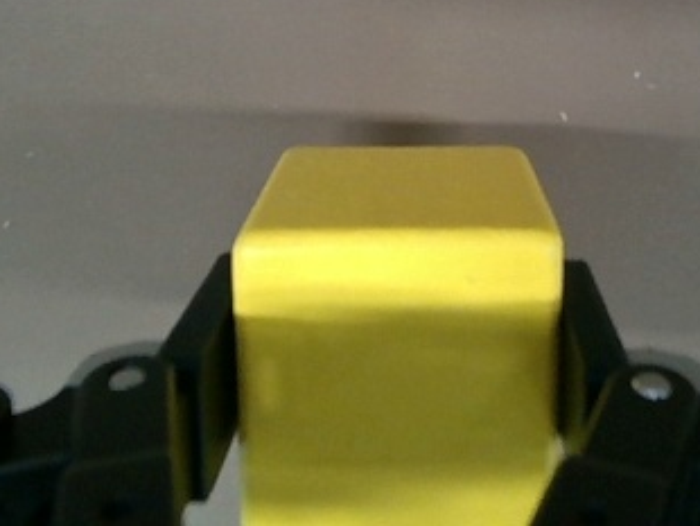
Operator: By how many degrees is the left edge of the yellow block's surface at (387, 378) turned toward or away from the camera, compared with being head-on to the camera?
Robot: 2 degrees away
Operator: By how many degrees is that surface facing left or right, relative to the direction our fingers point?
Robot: 2 degrees right
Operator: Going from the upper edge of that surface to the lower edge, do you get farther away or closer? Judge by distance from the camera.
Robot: Farther away
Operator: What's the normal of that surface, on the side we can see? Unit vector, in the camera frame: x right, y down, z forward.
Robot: (-0.08, 0.40, -0.91)
